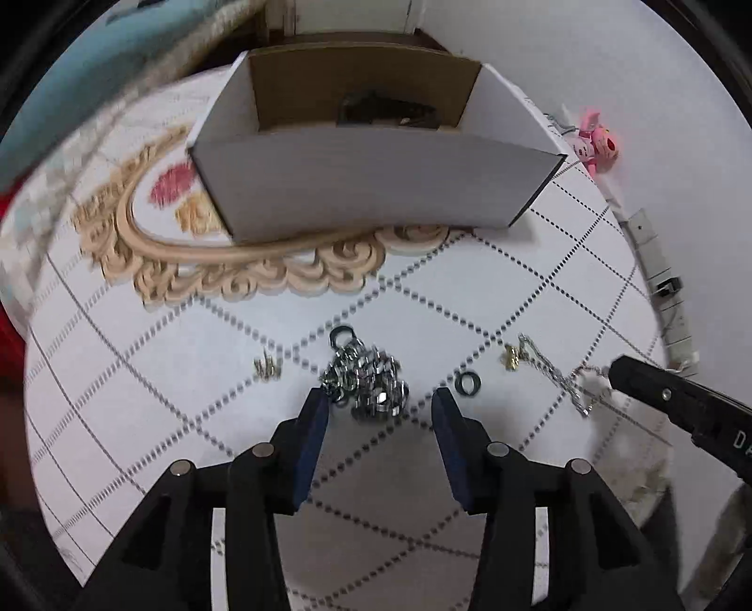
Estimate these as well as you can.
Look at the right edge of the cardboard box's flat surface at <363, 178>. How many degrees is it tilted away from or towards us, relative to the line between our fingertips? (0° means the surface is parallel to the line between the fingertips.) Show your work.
Normal (right, down, forward): x=0.13, y=0.92, z=-0.36
Line between the fingertips: x=1.00, y=0.01, z=0.00
Result: Away by 8 degrees.
